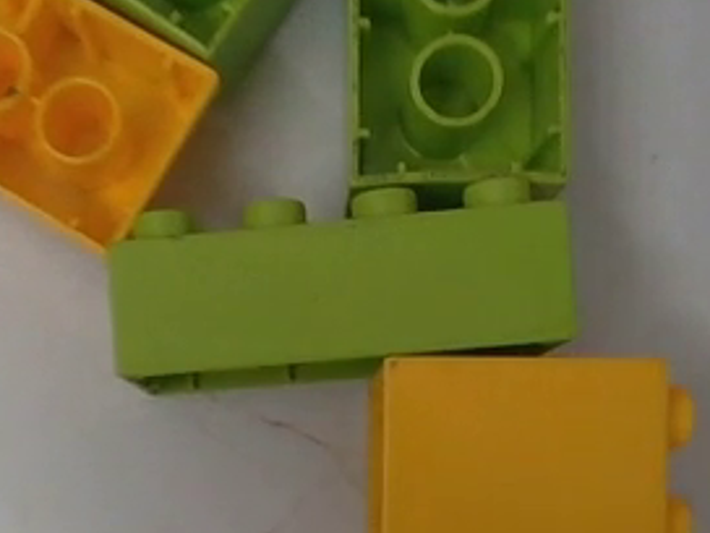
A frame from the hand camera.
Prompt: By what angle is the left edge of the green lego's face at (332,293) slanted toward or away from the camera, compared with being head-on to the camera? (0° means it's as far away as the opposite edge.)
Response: 3 degrees toward

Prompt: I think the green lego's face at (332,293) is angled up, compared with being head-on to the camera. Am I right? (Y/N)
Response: Y

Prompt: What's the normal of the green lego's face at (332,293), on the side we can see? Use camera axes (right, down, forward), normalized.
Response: (0.06, -0.19, -0.98)

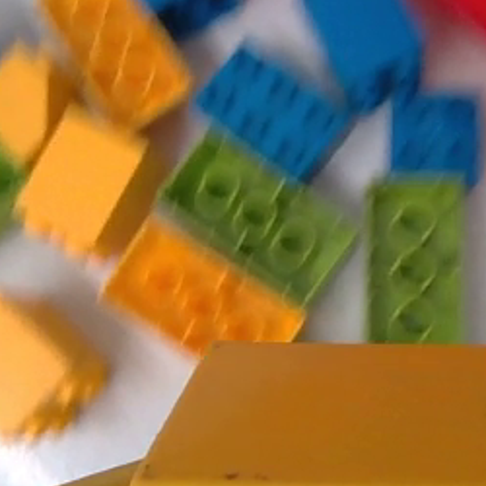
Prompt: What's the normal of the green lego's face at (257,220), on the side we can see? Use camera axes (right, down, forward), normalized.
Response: (-0.21, -0.14, -0.97)

